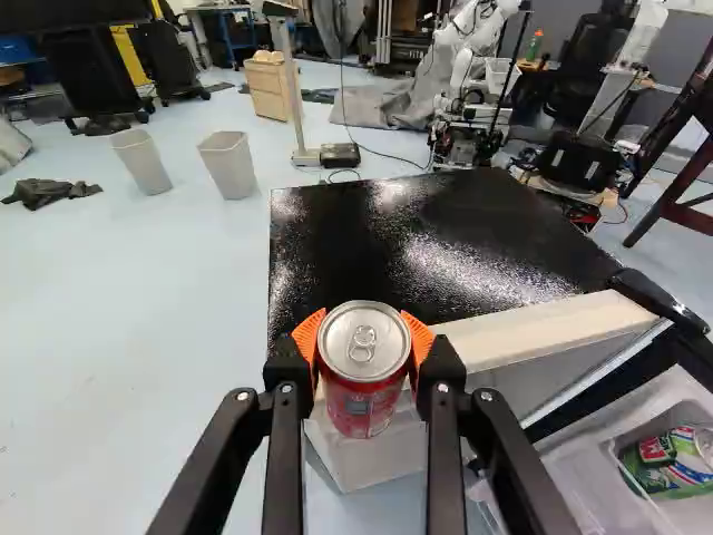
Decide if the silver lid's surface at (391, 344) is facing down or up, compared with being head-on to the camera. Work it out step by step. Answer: Normal (right, down, forward): x=-0.02, y=-0.71, z=-0.70
Result: Up
